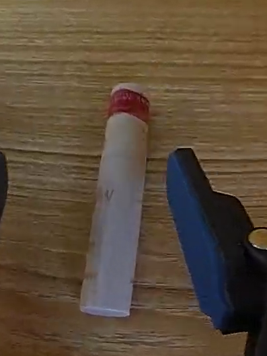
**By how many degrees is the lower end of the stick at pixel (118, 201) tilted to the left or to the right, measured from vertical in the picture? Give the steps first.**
Ends: lower (104, 317); upper (130, 84)
Result: To the left by 7°.

